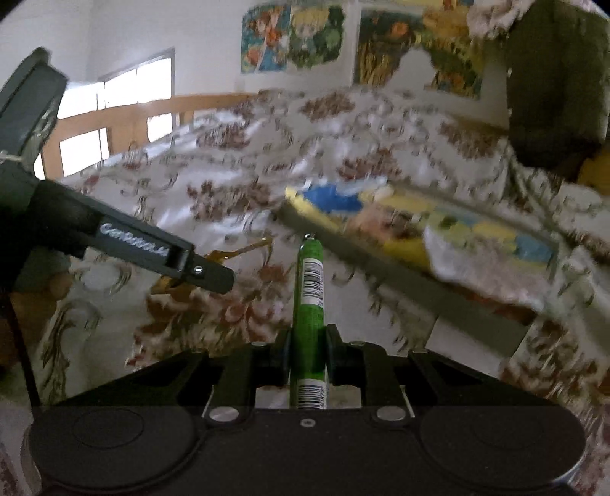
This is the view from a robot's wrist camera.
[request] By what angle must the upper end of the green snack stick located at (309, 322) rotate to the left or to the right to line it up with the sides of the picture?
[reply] 0°
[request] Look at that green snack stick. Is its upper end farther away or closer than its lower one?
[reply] farther away
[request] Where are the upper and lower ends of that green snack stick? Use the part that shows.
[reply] (309, 234) and (309, 409)
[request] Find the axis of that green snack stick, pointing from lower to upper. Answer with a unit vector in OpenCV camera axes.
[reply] (0.01, -0.65, 0.76)
